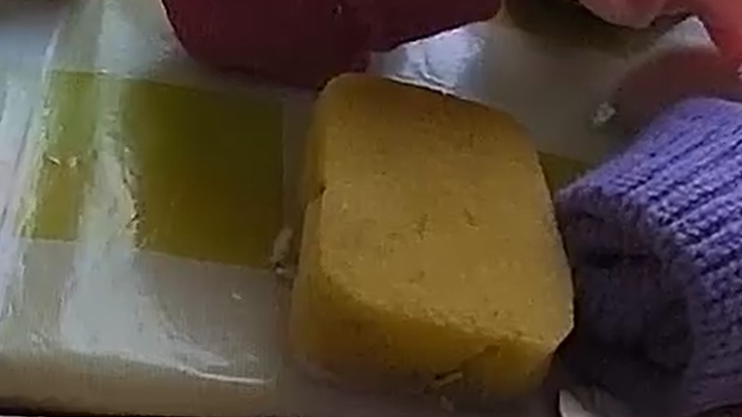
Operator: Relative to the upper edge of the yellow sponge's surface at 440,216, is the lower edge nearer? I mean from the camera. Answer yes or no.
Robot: yes
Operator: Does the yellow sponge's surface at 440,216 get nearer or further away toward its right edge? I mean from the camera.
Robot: further away
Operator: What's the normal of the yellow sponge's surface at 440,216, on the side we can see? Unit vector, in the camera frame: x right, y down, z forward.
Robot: (0.29, -0.68, -0.67)
